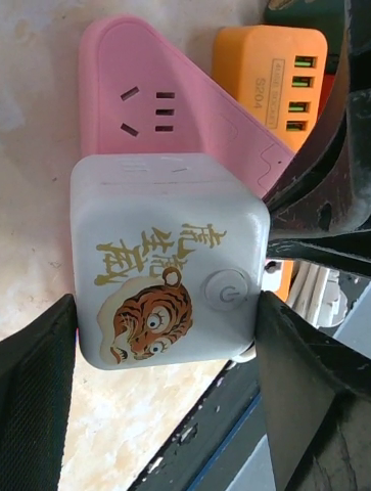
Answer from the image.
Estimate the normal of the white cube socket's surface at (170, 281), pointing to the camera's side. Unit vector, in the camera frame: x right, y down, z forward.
x=0.21, y=0.37, z=-0.91
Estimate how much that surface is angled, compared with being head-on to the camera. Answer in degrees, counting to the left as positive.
-12
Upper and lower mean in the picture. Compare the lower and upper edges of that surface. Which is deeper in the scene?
The lower edge
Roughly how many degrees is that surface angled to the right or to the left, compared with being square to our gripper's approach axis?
To the right by 12°
